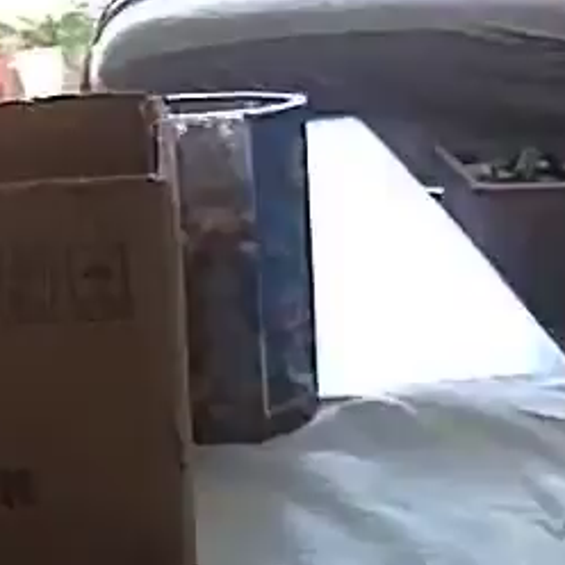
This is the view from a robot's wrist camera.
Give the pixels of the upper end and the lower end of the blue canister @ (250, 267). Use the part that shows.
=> (241, 91) and (257, 443)
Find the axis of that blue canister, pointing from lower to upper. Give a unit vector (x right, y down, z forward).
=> (-0.03, -0.98, -0.22)
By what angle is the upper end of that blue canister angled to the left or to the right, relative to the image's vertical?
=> 3° to the left
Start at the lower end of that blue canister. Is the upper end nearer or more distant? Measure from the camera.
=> nearer
